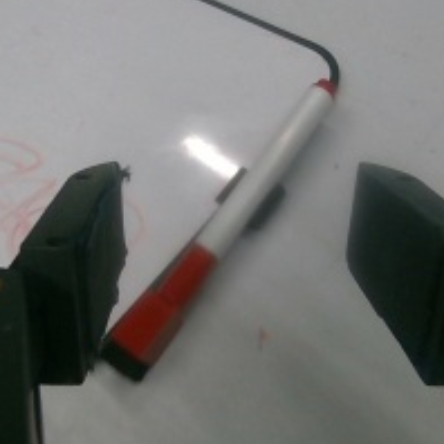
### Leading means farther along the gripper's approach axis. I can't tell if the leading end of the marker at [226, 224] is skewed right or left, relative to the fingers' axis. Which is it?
Right.

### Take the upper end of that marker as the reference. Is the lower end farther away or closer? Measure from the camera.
Closer.

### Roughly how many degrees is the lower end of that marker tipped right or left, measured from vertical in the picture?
Left by 37 deg.

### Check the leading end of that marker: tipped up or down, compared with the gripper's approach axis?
Up.

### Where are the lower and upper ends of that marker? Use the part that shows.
[117, 369] and [332, 83]

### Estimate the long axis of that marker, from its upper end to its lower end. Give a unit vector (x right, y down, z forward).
x=-0.57, y=0.75, z=-0.33

